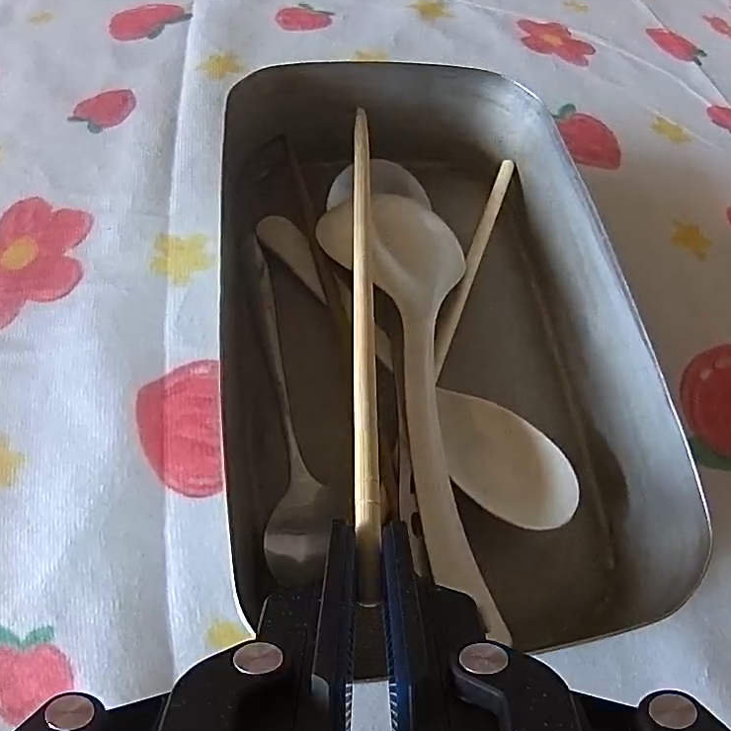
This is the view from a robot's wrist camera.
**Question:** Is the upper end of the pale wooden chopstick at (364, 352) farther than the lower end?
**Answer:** Yes.

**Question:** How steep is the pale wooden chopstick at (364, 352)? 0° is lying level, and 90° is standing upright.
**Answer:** 7 deg.

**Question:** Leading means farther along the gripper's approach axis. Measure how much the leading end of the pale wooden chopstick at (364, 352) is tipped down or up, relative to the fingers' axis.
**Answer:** 40 deg up.

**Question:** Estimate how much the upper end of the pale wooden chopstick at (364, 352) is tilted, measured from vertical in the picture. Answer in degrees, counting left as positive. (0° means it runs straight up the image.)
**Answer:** 1

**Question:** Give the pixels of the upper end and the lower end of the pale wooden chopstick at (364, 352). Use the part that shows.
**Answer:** (359, 109) and (369, 597)

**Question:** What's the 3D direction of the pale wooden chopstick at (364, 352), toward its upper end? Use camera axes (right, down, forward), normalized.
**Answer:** x=-0.02, y=-0.80, z=0.59

